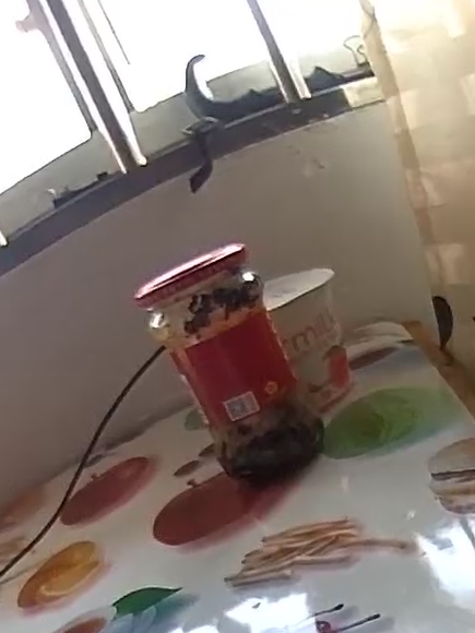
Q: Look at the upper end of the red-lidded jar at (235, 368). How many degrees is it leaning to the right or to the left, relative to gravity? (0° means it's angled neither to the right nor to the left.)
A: to the right by 1 degree
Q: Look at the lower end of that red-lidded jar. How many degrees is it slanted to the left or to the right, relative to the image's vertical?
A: to the right by 25 degrees
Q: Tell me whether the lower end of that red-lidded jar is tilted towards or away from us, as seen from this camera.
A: away from us
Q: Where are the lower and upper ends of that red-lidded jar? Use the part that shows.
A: (285, 476) and (185, 261)
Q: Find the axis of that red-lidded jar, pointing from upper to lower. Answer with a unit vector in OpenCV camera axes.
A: x=0.40, y=0.90, z=0.16
